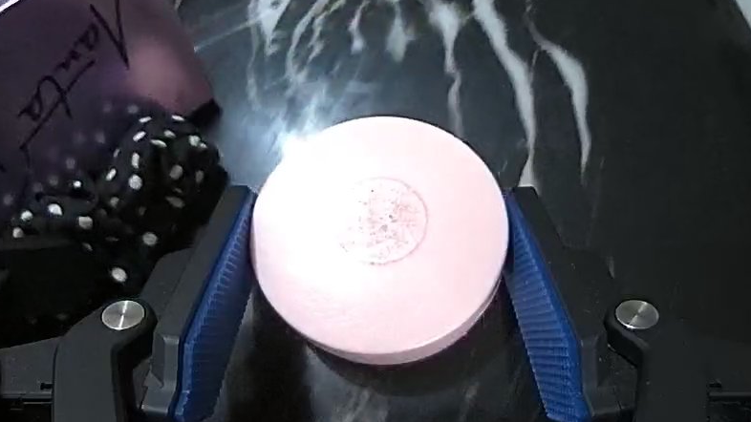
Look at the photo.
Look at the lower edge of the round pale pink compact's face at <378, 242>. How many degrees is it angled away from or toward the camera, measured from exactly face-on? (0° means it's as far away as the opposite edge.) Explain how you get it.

Normal (right, down, forward): (-0.09, -0.38, -0.92)
Result: Toward by 19°.

